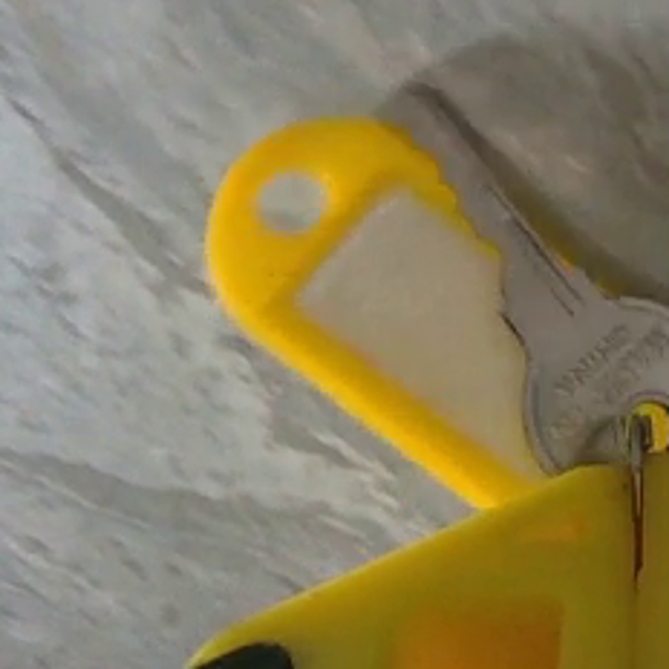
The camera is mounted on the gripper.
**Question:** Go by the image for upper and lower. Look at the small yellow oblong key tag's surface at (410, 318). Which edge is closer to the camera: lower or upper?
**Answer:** the upper edge

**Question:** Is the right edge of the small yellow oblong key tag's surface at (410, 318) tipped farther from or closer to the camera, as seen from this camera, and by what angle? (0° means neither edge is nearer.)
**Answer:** 9° closer to the camera

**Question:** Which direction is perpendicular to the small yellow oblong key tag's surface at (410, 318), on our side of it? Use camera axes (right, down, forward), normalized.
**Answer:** x=-0.22, y=0.20, z=-0.95

